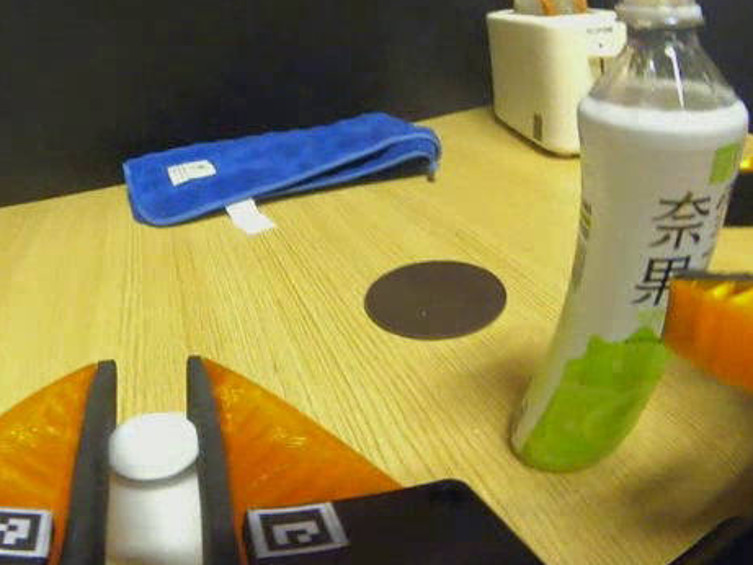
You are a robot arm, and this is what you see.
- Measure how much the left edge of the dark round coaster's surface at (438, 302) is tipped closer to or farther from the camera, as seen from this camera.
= Farther by 2 degrees.
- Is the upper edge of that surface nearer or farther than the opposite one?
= Farther.
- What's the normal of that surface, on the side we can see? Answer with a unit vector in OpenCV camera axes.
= x=-0.08, y=-0.82, z=-0.57
